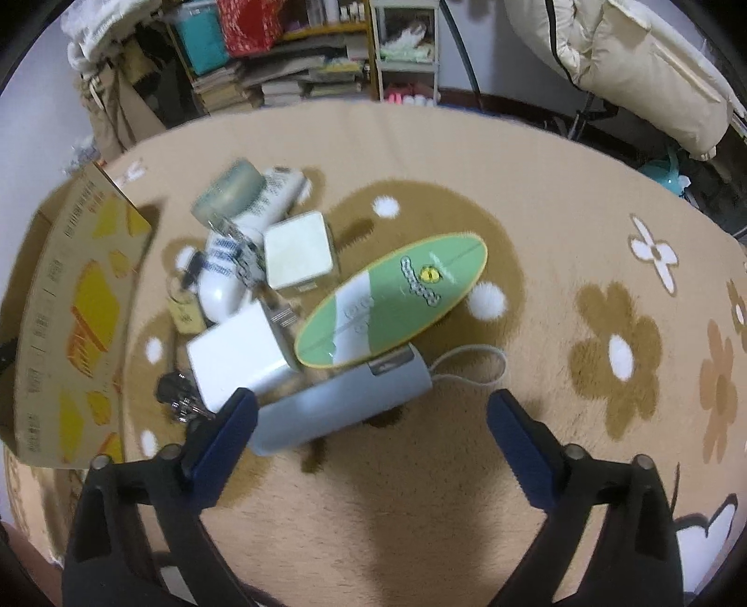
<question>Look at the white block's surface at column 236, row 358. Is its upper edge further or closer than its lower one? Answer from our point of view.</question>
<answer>Further.</answer>
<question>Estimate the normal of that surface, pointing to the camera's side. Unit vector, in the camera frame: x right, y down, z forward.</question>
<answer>x=-0.06, y=-0.39, z=-0.92</answer>
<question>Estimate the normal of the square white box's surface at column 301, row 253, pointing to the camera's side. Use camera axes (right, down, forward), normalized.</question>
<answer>x=-0.13, y=-0.30, z=-0.95</answer>
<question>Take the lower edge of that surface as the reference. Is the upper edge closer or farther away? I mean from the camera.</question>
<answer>Farther away.</answer>
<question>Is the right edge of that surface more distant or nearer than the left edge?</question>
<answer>Nearer.</answer>
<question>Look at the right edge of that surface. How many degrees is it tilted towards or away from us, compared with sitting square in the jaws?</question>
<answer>8 deg towards us.</answer>
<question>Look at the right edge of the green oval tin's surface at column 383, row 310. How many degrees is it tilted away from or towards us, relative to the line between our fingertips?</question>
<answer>6 deg towards us.</answer>
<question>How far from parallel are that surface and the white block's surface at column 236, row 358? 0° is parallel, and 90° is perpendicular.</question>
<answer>3 deg.</answer>
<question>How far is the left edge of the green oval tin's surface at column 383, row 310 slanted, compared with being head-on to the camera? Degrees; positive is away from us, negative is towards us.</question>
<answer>4</answer>
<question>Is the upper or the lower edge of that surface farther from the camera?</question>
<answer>The upper edge.</answer>
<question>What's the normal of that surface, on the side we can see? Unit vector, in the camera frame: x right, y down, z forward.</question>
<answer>x=-0.10, y=-0.36, z=-0.93</answer>
